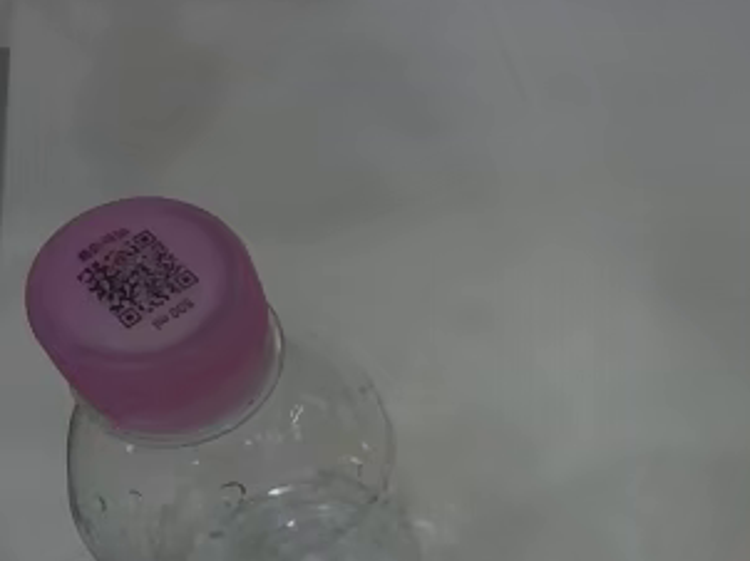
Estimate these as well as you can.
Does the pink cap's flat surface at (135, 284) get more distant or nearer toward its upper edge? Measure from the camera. more distant
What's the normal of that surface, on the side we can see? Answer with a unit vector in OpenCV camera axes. [-0.07, -0.61, -0.79]
